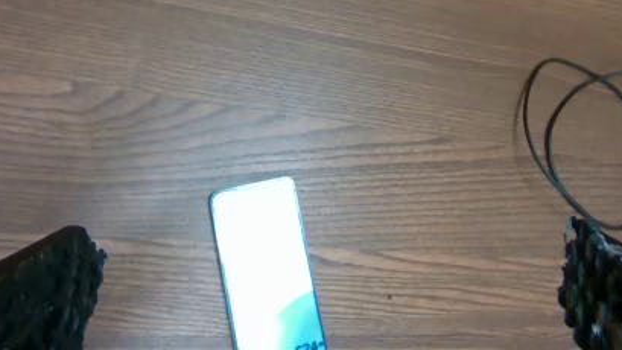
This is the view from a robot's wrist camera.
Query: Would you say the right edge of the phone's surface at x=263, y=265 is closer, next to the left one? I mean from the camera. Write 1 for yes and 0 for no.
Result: 0
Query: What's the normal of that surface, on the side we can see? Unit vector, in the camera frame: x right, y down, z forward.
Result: x=0.30, y=-0.09, z=-0.95
